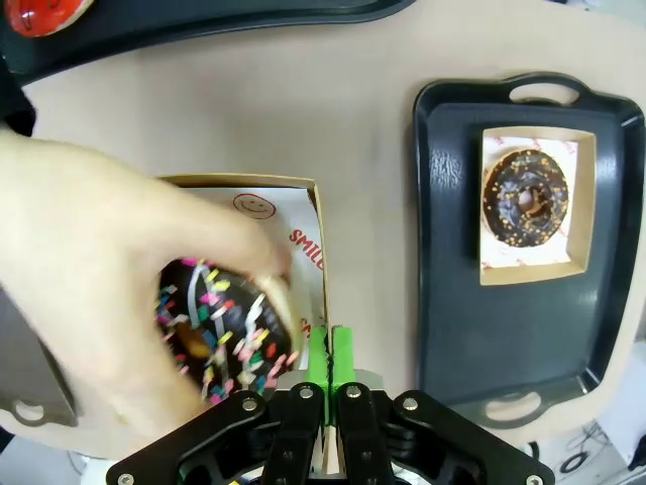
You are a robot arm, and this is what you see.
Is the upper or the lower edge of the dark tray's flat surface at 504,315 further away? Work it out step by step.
Normal (right, down, forward): x=-0.01, y=0.30, z=-0.95
Result: lower
